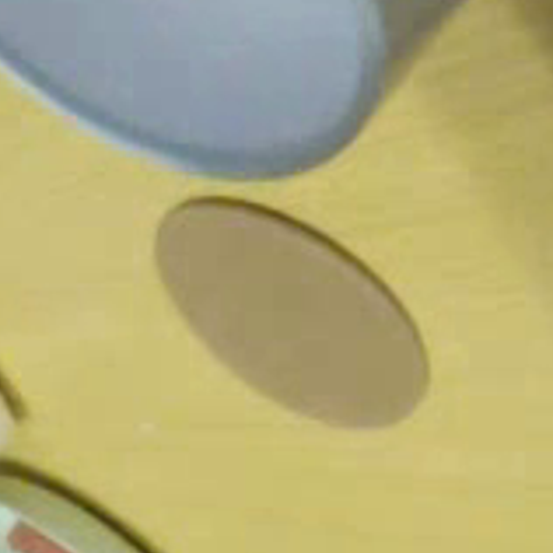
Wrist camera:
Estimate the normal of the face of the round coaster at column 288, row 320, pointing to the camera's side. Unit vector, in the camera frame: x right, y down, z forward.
x=-0.52, y=0.66, z=-0.55

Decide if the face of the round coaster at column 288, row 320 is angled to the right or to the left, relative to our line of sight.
left

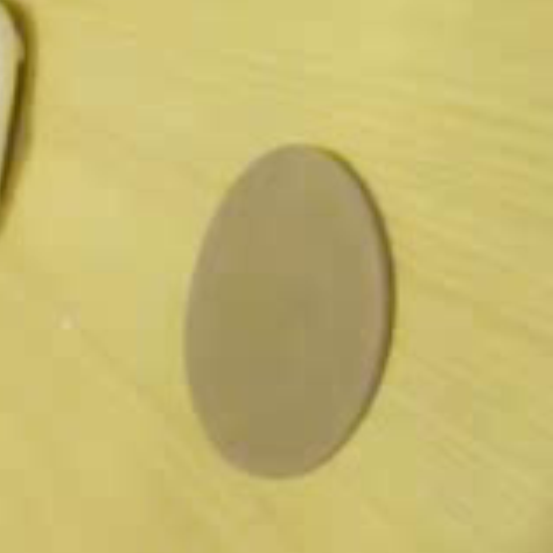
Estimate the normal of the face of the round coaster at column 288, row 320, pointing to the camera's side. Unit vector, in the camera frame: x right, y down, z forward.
x=-0.83, y=-0.04, z=-0.56

